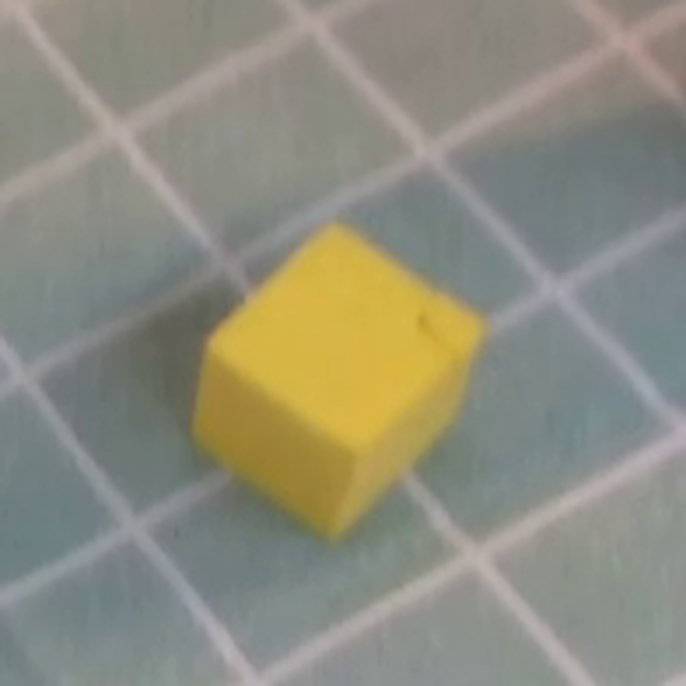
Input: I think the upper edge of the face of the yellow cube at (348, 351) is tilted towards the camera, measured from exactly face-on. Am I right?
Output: Nope.
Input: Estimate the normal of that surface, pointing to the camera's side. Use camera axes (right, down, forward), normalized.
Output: x=0.10, y=-0.53, z=-0.84
